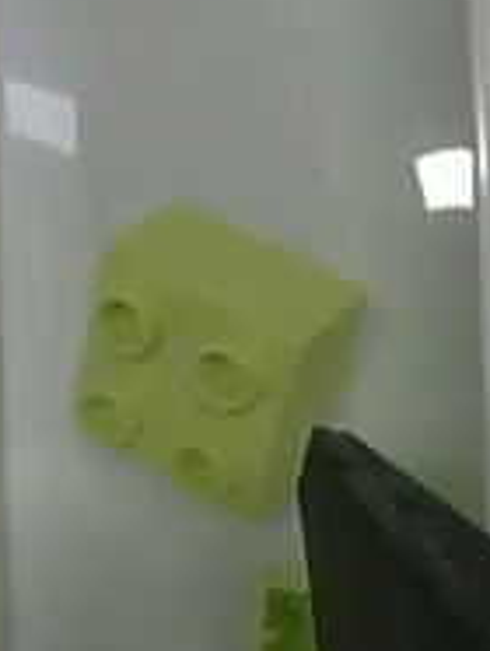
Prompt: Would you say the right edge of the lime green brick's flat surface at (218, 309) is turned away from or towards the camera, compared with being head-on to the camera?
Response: Towards

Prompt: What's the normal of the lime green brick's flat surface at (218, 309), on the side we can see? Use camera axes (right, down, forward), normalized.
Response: x=-0.33, y=0.03, z=-0.94

